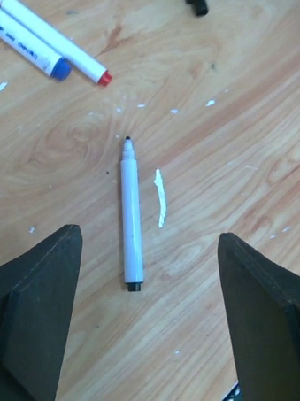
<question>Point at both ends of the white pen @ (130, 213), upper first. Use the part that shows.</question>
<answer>(127, 137) and (134, 291)</answer>
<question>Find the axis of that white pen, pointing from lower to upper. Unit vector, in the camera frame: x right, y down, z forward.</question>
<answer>(-0.05, -0.99, 0.16)</answer>
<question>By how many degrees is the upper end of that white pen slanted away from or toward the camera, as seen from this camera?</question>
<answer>Away by 8 degrees.</answer>
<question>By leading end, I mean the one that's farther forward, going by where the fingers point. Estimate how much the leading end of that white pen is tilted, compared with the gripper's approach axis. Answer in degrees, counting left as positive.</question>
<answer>5</answer>
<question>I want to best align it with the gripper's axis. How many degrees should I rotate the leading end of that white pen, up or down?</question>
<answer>Turn it down by 30 degrees.</answer>
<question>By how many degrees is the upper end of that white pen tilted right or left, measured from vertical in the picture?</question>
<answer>Left by 2 degrees.</answer>
